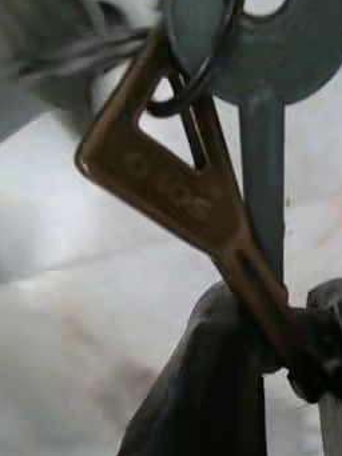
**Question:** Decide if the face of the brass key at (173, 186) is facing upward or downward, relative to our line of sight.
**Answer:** Up

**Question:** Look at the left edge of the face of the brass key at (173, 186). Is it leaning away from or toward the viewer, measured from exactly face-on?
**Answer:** Toward

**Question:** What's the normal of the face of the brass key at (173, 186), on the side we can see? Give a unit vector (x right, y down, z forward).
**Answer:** [0.52, -0.27, -0.81]

